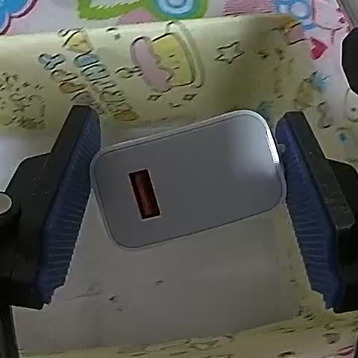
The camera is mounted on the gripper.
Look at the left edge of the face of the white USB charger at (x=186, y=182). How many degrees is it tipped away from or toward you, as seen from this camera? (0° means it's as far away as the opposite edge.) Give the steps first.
Normal (right, down, forward): [-0.06, 0.12, -0.99]
Result: 3 deg away
